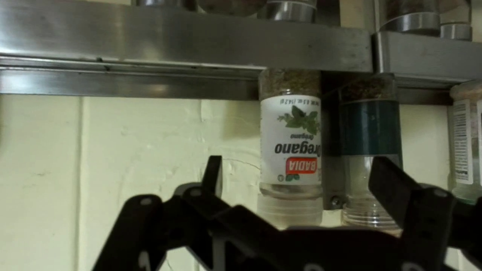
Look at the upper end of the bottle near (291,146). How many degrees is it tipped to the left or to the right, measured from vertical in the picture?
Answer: Left by 2°.
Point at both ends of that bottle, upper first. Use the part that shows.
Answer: (288,67) and (293,228)
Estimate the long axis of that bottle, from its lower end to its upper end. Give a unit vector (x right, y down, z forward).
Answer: [-0.03, -1.00, 0.03]
